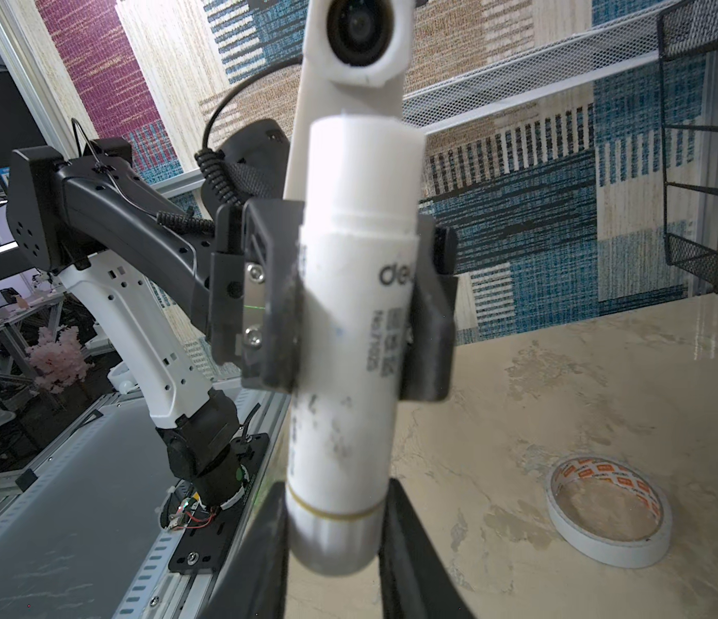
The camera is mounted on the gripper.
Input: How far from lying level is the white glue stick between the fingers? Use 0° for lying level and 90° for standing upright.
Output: 65 degrees
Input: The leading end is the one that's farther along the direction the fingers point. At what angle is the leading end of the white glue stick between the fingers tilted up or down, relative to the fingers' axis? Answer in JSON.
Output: {"direction": "up", "degrees": 73}
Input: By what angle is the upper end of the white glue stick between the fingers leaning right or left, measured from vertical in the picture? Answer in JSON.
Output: {"direction": "right", "degrees": 5}
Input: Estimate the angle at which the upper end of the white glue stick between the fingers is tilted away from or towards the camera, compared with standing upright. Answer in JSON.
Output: {"direction": "away", "degrees": 10}
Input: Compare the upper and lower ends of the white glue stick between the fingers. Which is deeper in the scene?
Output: The lower end
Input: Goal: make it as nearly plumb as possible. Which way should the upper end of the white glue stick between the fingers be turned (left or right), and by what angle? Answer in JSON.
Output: {"turn": "left", "degrees": 23}
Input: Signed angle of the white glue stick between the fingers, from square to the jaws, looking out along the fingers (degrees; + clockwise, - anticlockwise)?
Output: 5
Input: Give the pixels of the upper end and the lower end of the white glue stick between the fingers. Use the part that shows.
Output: <372, 115> and <331, 575>
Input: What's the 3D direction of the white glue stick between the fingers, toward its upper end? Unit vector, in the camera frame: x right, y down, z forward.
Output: (0.10, -0.98, -0.17)
